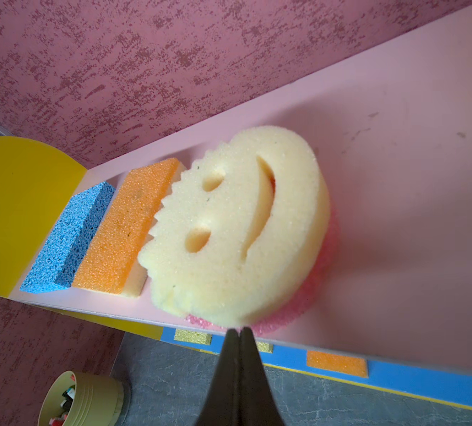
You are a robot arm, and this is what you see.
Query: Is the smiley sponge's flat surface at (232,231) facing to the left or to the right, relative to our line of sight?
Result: left
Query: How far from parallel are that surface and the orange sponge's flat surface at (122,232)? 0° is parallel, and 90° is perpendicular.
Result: 0°
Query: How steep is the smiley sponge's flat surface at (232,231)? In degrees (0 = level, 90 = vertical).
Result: 1°
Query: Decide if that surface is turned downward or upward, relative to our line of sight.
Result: up
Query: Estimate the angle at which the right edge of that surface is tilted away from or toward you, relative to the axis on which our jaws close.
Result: toward by 31°
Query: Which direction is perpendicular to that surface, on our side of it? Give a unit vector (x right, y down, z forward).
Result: [-0.50, -0.51, -0.70]
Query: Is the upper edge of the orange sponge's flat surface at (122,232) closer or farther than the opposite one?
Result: farther
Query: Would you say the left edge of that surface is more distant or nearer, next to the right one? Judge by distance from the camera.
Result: more distant
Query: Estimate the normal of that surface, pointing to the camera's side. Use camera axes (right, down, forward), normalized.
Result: [-0.49, -0.52, -0.70]
